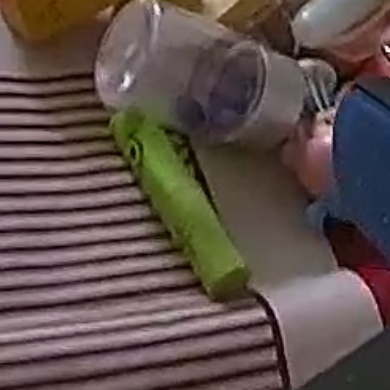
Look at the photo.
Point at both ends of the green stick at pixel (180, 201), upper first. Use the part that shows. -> (125, 106) and (235, 296)
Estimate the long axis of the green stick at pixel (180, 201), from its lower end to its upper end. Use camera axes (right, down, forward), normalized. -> x=-0.45, y=-0.75, z=0.48
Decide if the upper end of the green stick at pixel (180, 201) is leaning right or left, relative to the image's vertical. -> left
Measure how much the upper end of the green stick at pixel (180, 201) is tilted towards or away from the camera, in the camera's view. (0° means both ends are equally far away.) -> 29° away from the camera
